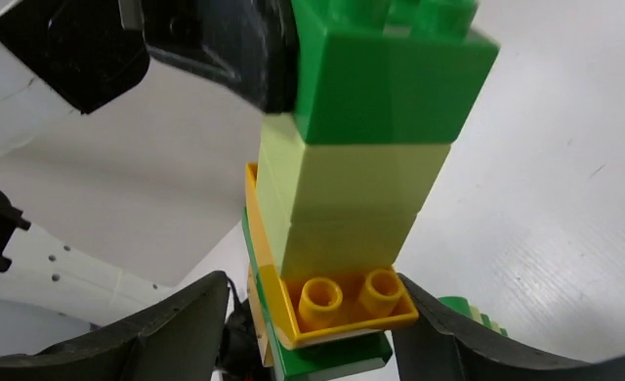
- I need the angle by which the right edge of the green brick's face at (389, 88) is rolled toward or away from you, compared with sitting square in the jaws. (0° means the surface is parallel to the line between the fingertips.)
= 16 degrees away.
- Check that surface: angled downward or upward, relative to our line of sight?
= Down.
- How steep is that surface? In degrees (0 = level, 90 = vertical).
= 87 degrees.
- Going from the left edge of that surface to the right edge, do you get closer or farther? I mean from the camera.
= Farther.
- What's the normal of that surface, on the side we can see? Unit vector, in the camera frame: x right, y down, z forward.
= (0.25, 0.61, -0.75)
